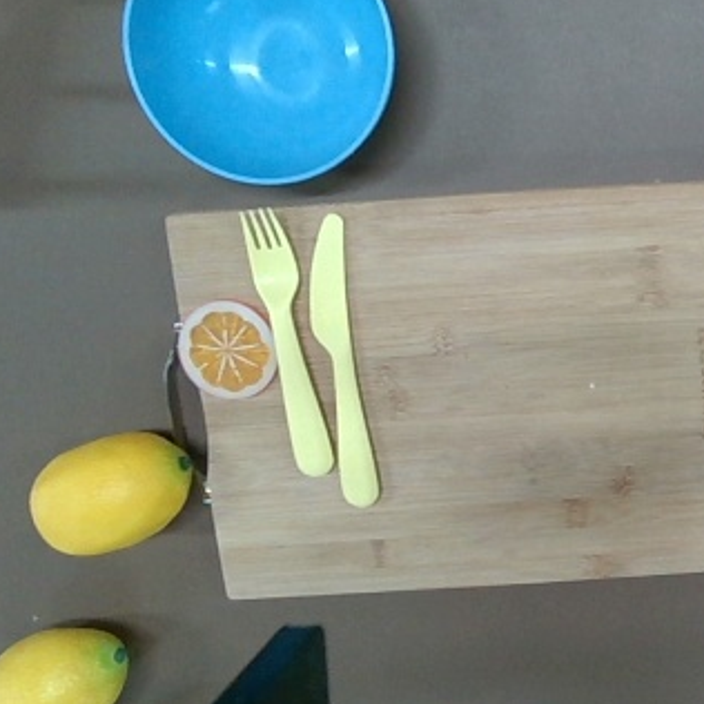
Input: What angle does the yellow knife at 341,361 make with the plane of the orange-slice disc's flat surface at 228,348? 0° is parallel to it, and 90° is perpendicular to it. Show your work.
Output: Ends: lower 365,507; upper 317,215
Axis, upper to lower (right, down, forward): (0.15, 0.97, 0.19)
Other normal: (-0.28, 0.22, -0.93)
Result: 0°
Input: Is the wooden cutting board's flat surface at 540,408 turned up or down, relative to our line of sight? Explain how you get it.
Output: Normal (right, down, forward): (-0.28, 0.23, -0.93)
Result: down
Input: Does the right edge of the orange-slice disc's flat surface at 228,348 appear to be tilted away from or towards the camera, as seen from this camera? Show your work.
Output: Normal (right, down, forward): (-0.28, 0.22, -0.93)
Result: towards the camera
